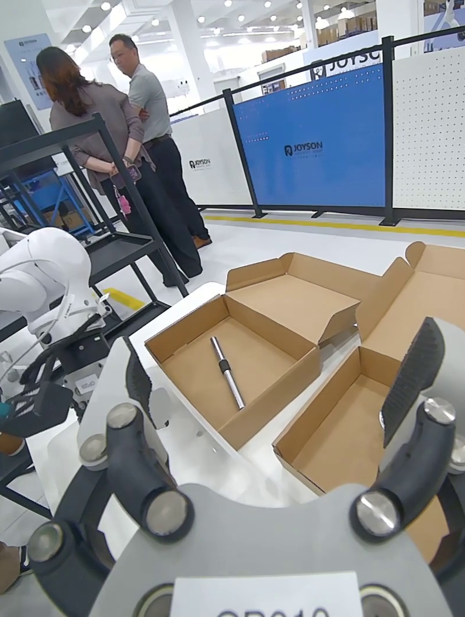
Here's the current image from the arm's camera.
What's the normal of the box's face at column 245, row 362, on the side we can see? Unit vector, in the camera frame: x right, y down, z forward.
x=-0.33, y=-0.75, z=-0.57
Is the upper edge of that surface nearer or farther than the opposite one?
farther
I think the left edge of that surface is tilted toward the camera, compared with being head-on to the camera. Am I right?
no
